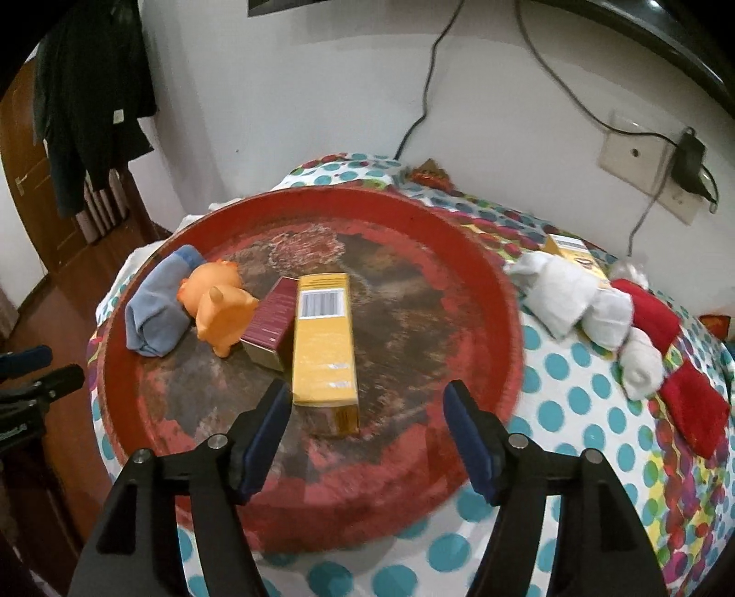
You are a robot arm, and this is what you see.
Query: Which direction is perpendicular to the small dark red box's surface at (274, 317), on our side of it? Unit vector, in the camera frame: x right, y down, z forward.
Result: [0.01, -0.68, -0.73]
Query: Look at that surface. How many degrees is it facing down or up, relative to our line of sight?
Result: Up by 40°
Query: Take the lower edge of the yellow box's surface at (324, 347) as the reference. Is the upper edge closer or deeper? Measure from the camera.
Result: Deeper
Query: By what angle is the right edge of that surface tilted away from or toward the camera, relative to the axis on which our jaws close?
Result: Toward the camera by 1°
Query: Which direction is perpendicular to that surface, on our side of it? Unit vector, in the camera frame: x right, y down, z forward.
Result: [-0.01, -0.69, -0.73]
